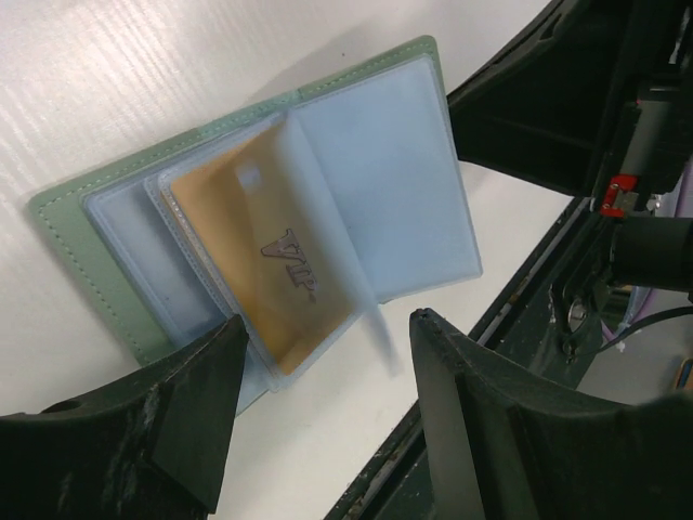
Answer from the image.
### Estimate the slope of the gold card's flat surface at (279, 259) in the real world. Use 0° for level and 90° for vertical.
5°

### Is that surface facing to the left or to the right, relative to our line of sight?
Right

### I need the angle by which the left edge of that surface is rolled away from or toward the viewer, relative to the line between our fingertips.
Toward by 44°

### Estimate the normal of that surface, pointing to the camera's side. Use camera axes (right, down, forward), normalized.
x=0.68, y=0.09, z=-0.72

